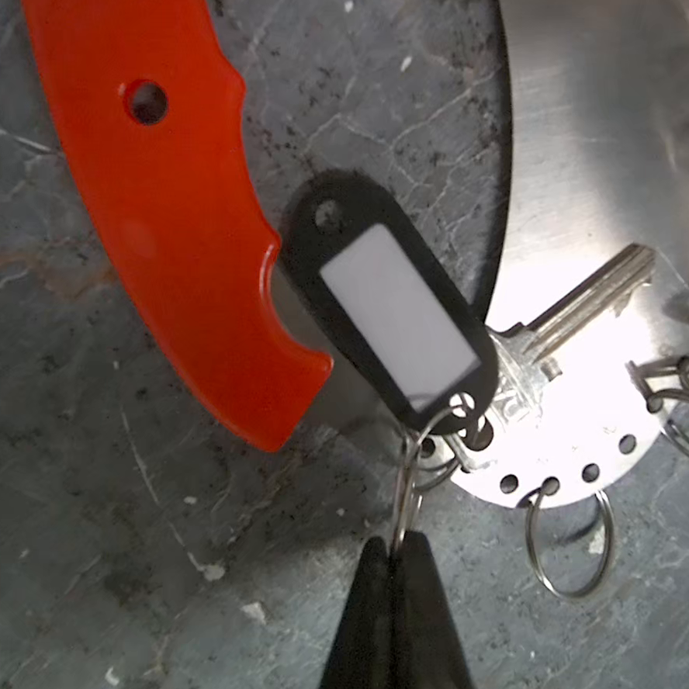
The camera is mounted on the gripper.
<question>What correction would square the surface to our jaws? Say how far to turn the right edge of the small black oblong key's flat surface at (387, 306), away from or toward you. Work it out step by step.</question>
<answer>Normal (right, down, forward): [0.04, 0.27, -0.96]
Line between the fingertips: [0.99, 0.00, -0.10]
Result: turn it 8° toward me</answer>
